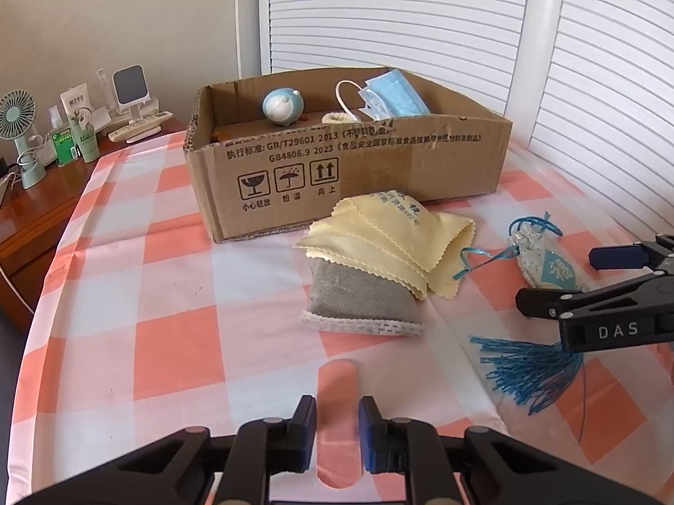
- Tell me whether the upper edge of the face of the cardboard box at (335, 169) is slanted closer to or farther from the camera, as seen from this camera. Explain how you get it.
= Normal (right, down, forward): x=0.32, y=0.62, z=-0.72
Result: closer
